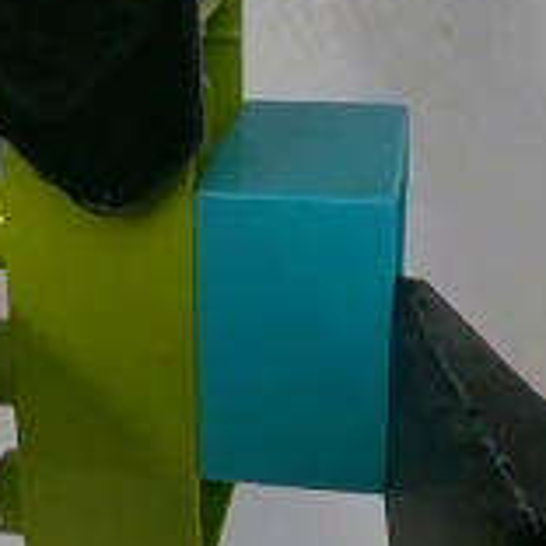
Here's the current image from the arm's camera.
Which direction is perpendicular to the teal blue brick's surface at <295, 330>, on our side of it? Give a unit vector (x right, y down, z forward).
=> (-0.12, 0.34, -0.93)
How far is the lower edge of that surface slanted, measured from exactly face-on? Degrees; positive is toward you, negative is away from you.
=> -22
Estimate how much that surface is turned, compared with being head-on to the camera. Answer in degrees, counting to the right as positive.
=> -7
